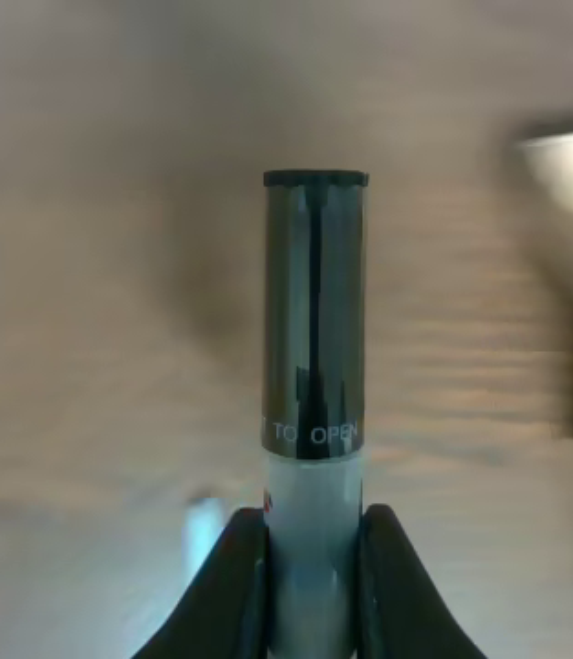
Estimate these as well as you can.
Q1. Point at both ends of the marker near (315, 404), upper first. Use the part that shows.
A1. (321, 170) and (309, 658)

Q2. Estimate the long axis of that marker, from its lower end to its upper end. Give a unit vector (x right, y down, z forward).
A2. [0.02, -1.00, -0.08]

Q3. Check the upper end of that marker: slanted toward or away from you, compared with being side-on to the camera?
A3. Toward

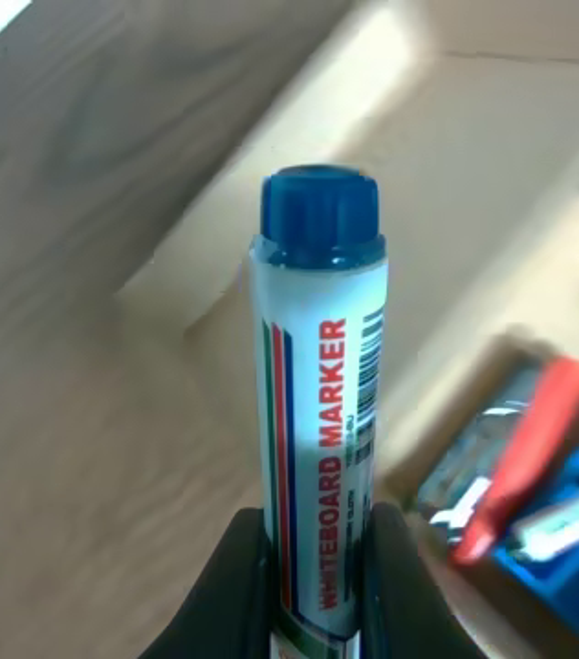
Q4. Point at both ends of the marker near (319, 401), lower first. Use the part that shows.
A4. (314, 658) and (323, 165)

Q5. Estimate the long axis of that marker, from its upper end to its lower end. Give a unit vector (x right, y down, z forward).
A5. [0.01, 0.92, 0.40]

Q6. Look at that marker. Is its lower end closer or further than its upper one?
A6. Further

